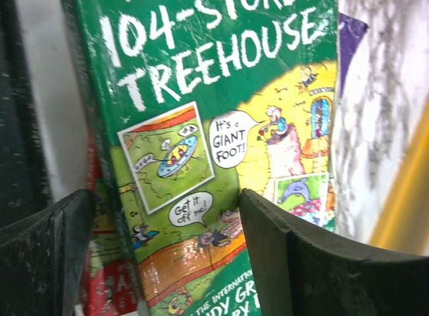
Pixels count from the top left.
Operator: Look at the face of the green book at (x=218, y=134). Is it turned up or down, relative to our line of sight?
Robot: down
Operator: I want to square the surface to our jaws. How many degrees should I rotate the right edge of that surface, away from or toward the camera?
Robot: turn it 25° toward the camera
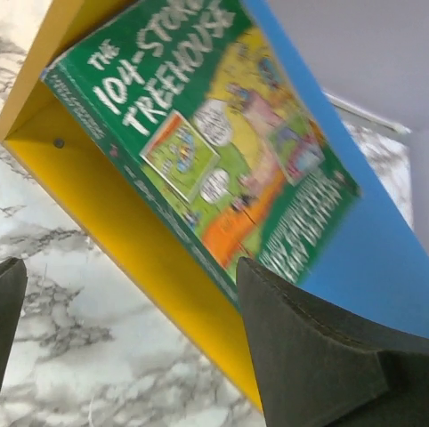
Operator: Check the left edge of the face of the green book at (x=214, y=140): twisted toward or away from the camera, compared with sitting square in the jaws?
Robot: toward
